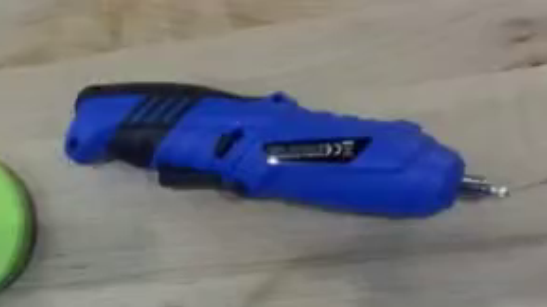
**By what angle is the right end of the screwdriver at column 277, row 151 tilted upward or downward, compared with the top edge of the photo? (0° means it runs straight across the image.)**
11° down

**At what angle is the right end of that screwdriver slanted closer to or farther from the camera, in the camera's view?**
5° closer

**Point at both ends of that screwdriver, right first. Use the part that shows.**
column 505, row 196 and column 70, row 111

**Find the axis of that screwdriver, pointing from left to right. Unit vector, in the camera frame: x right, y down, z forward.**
x=0.97, y=0.21, z=-0.09

